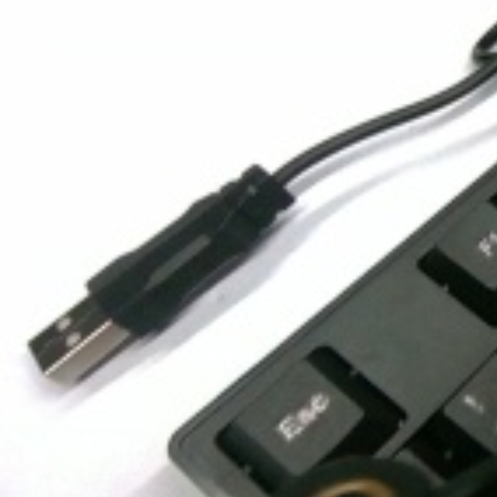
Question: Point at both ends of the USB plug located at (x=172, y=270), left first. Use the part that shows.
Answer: (x=42, y=372) and (x=279, y=184)

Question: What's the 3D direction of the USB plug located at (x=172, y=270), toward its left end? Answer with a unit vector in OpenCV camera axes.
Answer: x=-0.72, y=0.70, z=0.00

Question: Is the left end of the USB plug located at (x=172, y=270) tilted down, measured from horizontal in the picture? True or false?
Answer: true

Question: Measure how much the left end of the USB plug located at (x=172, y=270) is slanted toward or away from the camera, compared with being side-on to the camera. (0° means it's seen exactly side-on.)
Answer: away by 4°

